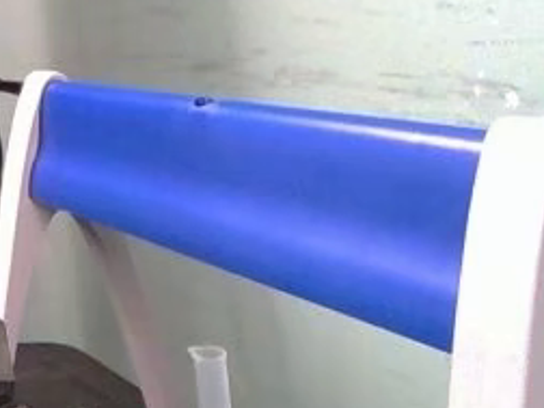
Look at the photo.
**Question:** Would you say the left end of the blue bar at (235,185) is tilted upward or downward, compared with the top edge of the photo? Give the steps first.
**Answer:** Ends: left (38,123); right (471,260)
Result: Up.

